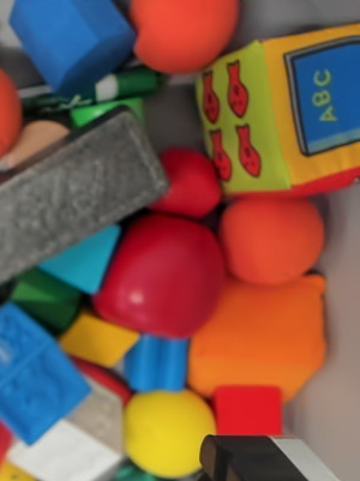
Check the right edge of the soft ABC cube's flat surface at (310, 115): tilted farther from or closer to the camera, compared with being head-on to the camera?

Farther.

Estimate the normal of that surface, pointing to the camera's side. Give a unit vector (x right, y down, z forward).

x=0.39, y=0.12, z=-0.91

